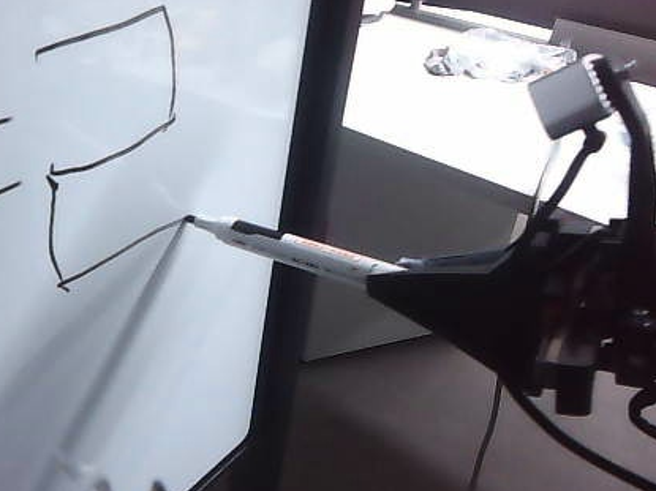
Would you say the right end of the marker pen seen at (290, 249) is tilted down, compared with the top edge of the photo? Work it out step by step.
Ends: right (399, 283); left (187, 218)
Result: yes
